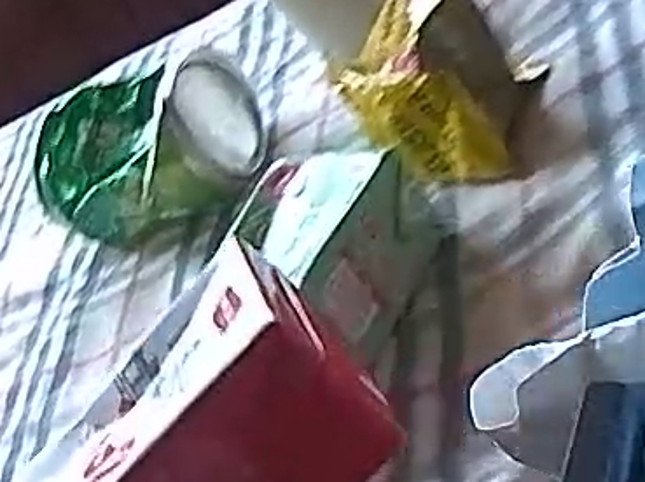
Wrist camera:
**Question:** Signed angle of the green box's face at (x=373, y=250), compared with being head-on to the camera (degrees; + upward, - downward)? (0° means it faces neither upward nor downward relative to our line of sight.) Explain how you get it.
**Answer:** Normal (right, down, forward): (0.67, 0.02, -0.74)
Result: -2

